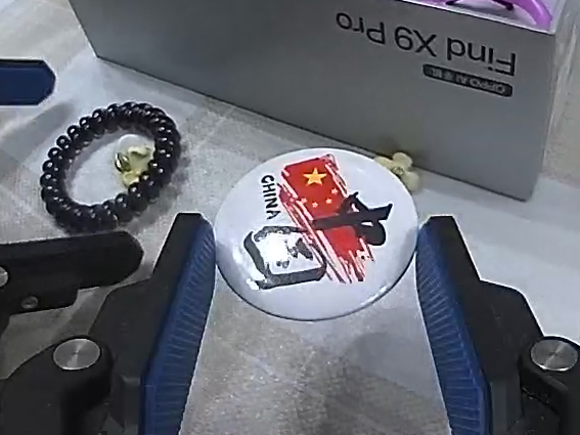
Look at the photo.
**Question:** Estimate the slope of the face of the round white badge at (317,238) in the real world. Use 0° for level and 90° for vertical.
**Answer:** 7°.

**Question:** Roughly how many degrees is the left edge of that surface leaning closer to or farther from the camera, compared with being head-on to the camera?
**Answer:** 5° farther from the camera.

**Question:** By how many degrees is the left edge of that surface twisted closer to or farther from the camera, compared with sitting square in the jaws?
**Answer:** 4° farther from the camera.

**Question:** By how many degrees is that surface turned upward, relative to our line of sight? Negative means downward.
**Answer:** 25

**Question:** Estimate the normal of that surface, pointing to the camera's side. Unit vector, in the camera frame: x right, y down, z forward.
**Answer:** (-0.11, -0.46, -0.88)

